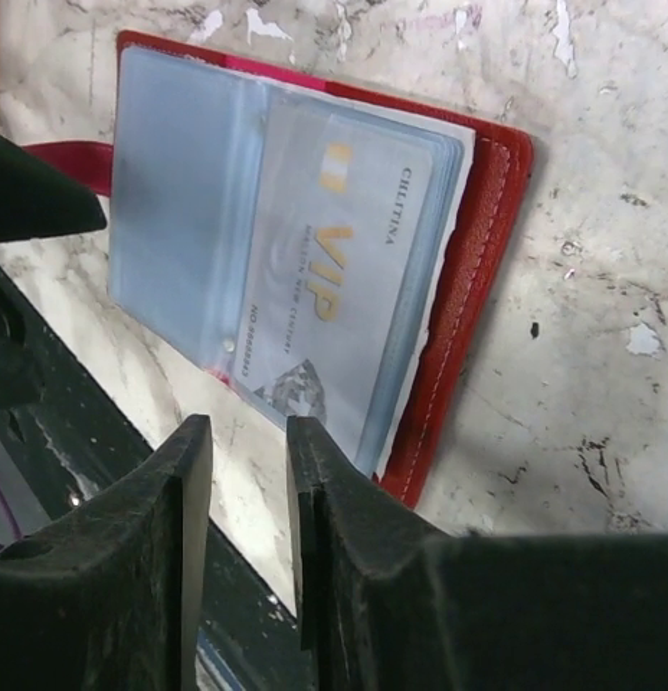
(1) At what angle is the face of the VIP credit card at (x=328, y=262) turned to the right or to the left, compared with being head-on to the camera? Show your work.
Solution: Normal (right, down, forward): (-0.69, 0.19, -0.70)
Result: Left by 44°.
